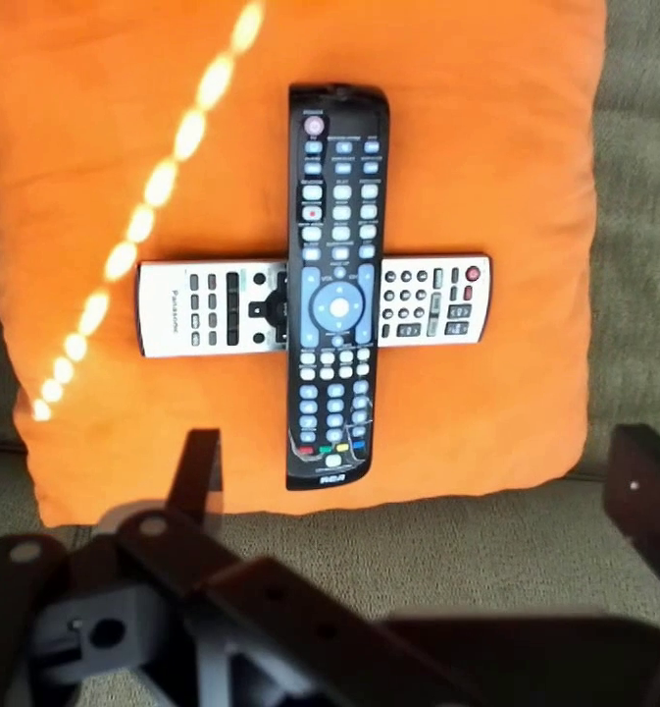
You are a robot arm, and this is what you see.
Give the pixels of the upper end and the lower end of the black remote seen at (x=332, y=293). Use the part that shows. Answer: (x=335, y=84) and (x=329, y=491)
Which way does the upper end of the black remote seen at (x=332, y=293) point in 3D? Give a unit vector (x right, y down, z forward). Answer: [0.01, -0.93, -0.37]
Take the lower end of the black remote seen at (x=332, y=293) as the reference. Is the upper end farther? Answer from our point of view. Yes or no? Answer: no
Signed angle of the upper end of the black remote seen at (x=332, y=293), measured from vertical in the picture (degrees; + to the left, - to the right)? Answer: -1
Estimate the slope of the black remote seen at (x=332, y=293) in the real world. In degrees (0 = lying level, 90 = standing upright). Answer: 1 deg
